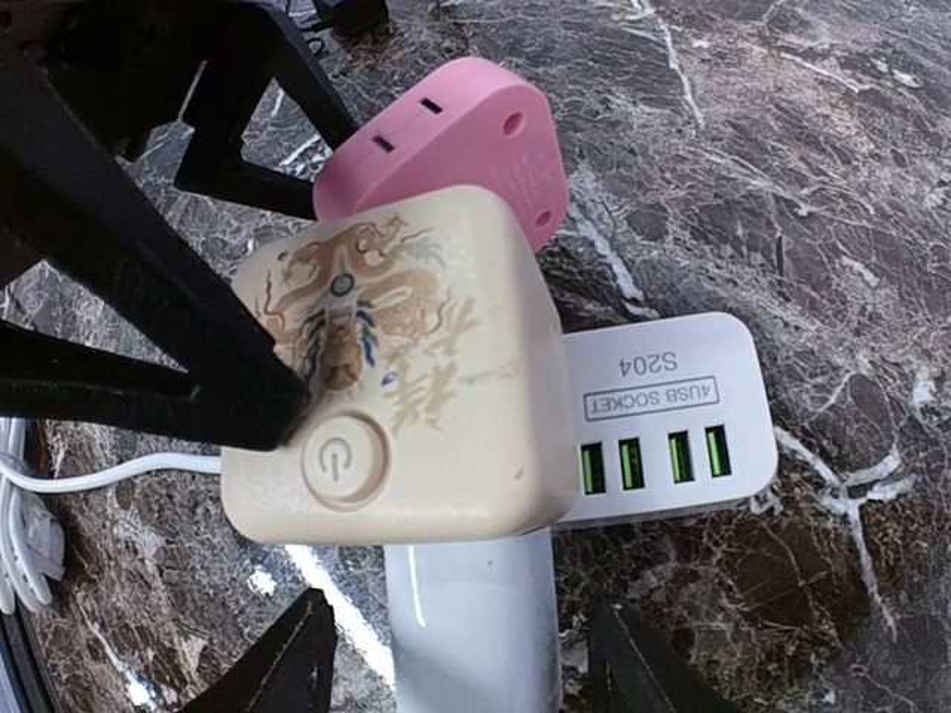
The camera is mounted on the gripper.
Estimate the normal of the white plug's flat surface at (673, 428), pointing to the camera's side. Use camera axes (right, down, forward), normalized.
x=-0.28, y=-0.34, z=-0.90
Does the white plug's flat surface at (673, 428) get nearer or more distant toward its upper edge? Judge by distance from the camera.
More distant
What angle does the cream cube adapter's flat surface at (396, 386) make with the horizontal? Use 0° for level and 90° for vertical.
6°
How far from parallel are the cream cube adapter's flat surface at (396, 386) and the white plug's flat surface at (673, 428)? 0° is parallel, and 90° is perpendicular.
4°
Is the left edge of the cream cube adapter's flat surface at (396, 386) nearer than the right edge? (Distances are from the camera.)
No
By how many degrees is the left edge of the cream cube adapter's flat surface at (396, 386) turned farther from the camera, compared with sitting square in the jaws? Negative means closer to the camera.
17
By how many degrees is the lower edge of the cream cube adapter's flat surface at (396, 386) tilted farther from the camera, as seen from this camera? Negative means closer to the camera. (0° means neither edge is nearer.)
-14
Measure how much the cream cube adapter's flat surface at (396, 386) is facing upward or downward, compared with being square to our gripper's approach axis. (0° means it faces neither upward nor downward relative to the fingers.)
Up by 42°
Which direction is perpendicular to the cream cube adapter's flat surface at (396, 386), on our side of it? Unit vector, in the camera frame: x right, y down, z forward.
x=-0.28, y=-0.27, z=-0.92
